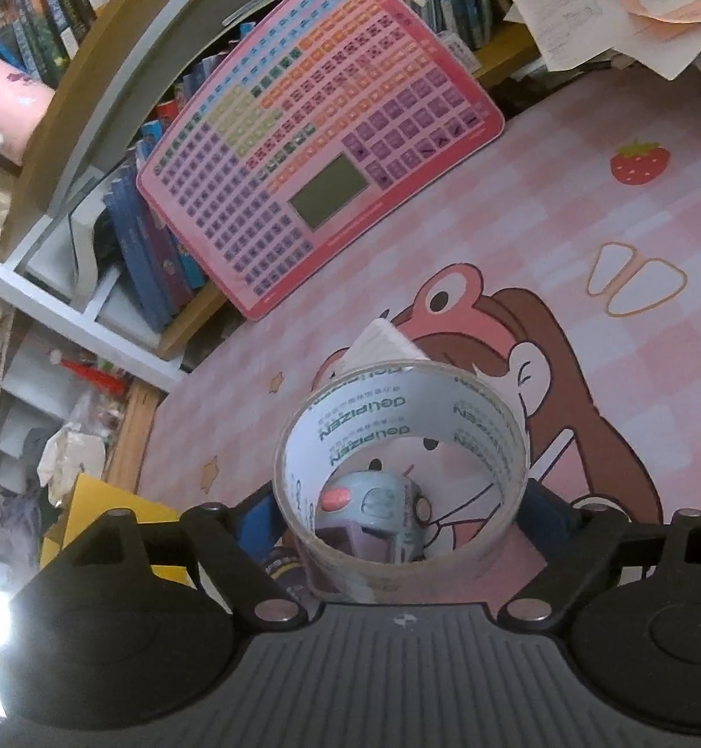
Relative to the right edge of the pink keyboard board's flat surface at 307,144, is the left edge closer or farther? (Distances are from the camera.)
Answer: farther
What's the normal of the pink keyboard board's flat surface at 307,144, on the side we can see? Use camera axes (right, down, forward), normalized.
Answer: [-0.28, 0.52, -0.81]
